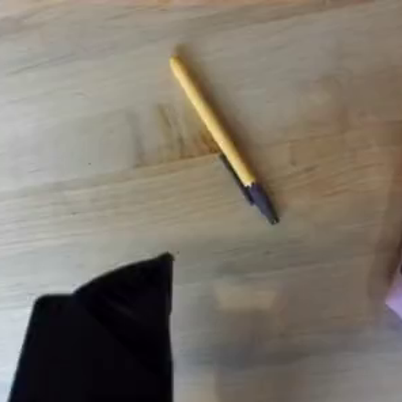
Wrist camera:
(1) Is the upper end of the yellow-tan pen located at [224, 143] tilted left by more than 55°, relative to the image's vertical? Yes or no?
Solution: No
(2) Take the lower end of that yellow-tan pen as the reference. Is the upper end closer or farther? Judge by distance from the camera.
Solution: Farther
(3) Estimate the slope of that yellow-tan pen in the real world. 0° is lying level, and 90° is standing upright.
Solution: 0°
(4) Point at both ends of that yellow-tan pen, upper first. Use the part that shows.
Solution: [171, 57] and [274, 224]
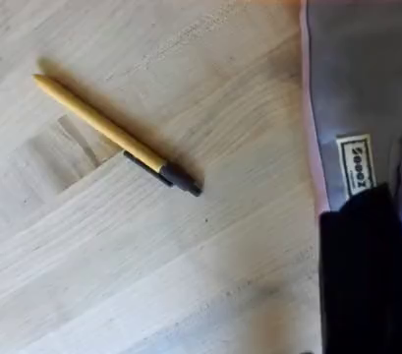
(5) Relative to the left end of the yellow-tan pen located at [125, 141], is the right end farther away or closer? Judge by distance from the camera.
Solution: Closer
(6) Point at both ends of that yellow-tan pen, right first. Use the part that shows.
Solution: [199, 195] and [34, 74]
